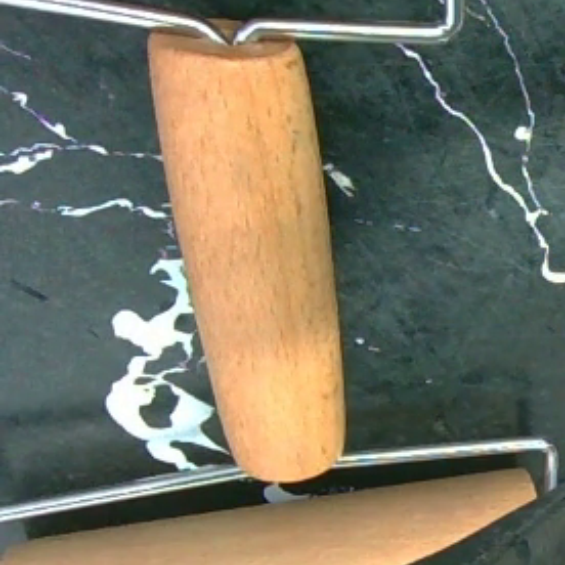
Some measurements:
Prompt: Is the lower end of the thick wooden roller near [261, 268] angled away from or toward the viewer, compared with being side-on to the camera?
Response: Away from the viewer.

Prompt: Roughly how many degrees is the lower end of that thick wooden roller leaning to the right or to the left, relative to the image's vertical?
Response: 9° to the right.

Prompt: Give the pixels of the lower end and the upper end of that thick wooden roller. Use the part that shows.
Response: [295, 481] and [224, 38]

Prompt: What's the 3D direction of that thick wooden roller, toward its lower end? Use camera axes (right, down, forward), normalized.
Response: x=0.08, y=0.88, z=0.47

